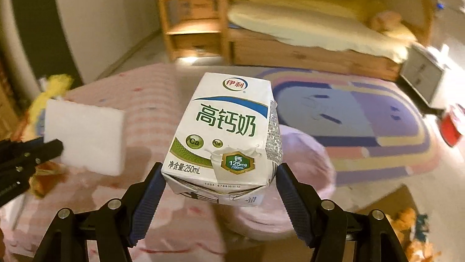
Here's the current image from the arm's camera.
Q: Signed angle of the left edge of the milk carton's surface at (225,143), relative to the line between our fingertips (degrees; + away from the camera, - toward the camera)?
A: -4
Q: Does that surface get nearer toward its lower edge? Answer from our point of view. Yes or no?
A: Yes
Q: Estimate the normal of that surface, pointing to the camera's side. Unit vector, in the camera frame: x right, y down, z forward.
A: (0.12, -0.61, -0.78)
